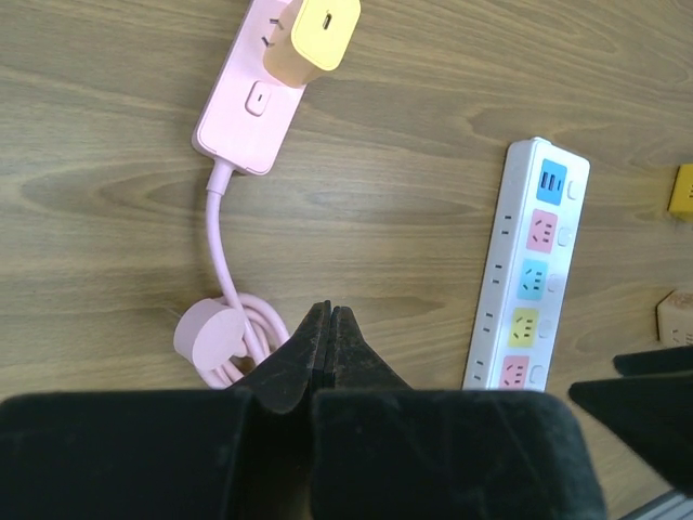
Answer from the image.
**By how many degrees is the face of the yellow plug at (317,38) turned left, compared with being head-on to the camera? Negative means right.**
-28

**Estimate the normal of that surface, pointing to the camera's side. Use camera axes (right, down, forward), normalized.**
(0.51, 0.12, -0.85)

